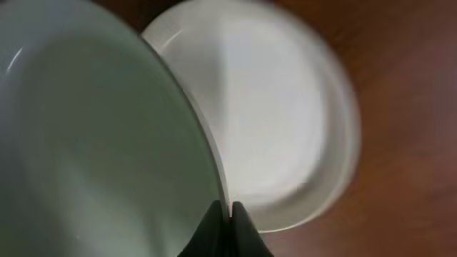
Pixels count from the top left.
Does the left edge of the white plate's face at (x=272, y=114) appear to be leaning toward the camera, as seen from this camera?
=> nope
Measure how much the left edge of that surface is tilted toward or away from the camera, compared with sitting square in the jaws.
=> away by 24°
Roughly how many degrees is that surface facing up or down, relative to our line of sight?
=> down by 20°
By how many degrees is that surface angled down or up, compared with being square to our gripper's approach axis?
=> 0°
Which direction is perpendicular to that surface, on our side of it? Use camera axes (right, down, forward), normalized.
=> x=-0.41, y=0.38, z=-0.83
